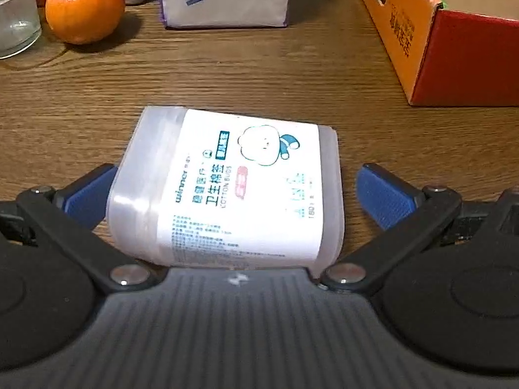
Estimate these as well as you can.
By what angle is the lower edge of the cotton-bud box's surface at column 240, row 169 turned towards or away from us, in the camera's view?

35° towards us

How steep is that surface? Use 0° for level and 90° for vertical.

4°

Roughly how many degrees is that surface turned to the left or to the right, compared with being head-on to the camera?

3° to the right

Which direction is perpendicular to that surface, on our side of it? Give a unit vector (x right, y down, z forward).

[0.08, -0.52, -0.85]

